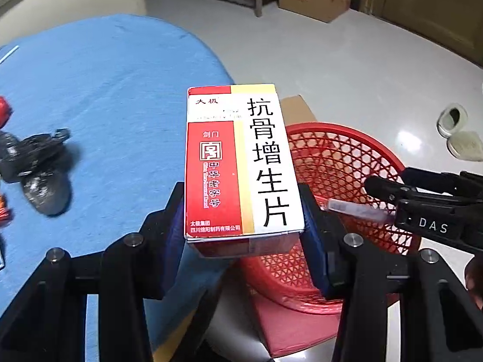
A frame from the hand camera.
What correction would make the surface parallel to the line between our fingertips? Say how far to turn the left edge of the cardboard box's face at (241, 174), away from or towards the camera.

turn it away from the camera by 1°

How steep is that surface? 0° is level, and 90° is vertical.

6°

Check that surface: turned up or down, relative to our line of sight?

up

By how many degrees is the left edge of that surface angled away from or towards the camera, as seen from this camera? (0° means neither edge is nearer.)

towards the camera by 2°

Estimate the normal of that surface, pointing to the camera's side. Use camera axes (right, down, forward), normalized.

x=0.04, y=-0.47, z=-0.88

